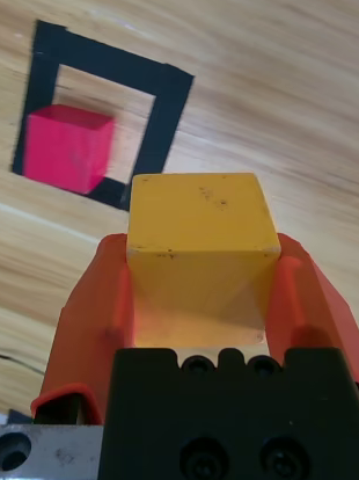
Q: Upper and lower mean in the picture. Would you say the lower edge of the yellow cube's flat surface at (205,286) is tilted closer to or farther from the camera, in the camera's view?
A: Farther.
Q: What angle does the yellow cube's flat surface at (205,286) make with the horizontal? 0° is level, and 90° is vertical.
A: 18 degrees.
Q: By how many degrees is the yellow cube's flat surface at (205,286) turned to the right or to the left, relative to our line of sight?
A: Right by 4 degrees.
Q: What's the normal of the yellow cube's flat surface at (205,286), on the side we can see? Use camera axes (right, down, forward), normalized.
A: (0.01, 0.66, -0.75)
